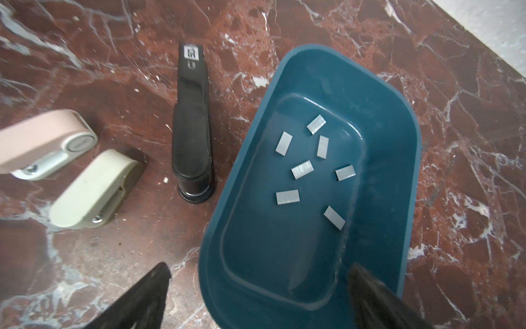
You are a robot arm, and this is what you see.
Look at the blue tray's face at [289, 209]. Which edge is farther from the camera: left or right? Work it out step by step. Normal (right, down, forward): (0.25, -0.21, -0.94)
Result: The right edge
